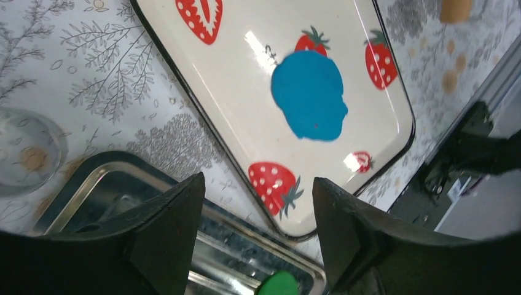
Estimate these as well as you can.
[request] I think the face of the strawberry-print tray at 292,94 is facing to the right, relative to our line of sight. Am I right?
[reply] yes
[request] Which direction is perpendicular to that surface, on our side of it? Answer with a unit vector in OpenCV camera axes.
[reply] (0.40, 0.13, -0.91)
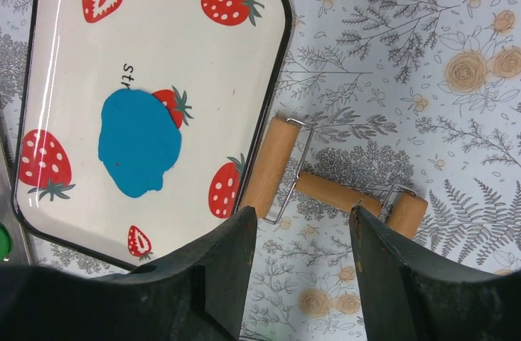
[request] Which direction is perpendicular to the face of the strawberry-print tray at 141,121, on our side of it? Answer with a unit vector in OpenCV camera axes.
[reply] (-0.23, 0.18, -0.96)
